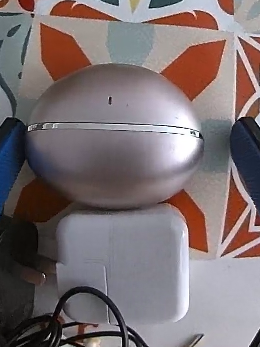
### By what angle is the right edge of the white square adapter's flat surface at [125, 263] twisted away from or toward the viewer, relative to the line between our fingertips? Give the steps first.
Normal (right, down, forward): [-0.04, 0.01, -1.00]
Line between the fingertips: [1.00, 0.00, 0.01]
Result: 3 degrees toward the viewer.

